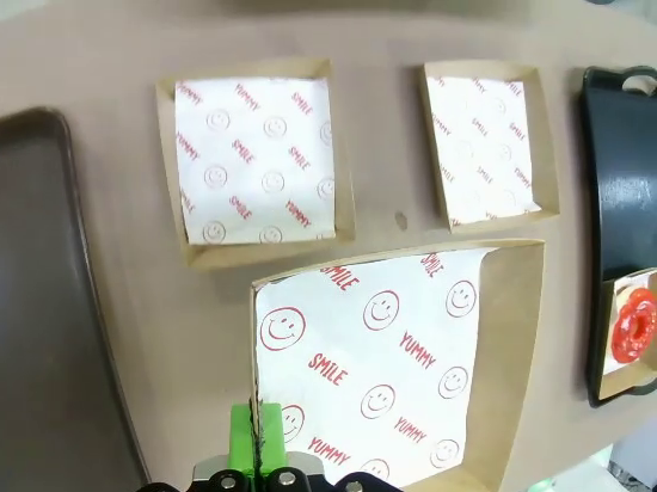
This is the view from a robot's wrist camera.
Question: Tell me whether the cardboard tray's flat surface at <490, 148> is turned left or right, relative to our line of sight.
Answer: Right.

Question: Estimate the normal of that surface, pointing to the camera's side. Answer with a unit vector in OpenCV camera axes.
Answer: [0.23, 0.12, -0.97]

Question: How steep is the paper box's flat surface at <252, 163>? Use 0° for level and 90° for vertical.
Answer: 2 degrees.

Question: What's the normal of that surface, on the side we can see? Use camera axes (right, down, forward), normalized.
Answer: [0.24, 0.13, -0.96]

